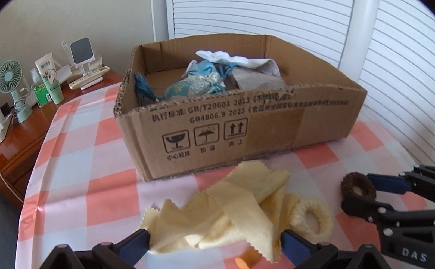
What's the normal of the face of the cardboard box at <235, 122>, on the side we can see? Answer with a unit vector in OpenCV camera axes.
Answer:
[0.30, 0.61, -0.73]
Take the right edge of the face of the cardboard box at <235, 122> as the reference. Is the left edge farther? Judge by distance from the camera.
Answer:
No.
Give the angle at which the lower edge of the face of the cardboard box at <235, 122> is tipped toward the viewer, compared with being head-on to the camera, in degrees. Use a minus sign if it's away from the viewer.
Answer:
-38
